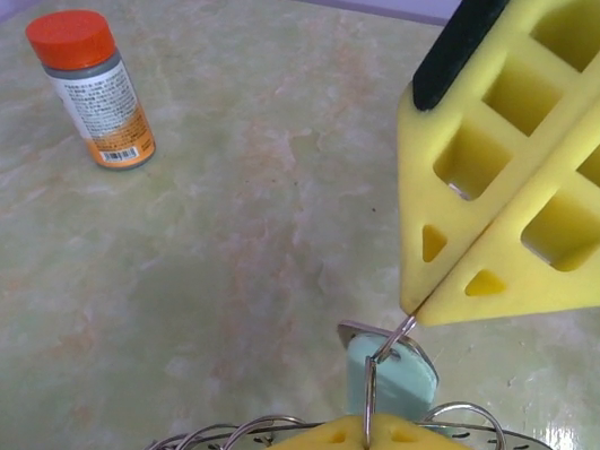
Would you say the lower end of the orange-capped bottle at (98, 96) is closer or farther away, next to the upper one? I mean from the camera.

farther away

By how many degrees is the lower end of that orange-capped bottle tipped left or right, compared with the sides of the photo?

25 degrees right

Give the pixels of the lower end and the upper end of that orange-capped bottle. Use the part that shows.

(131, 167) and (58, 12)

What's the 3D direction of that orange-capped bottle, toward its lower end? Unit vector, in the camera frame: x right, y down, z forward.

x=0.08, y=0.71, z=0.70

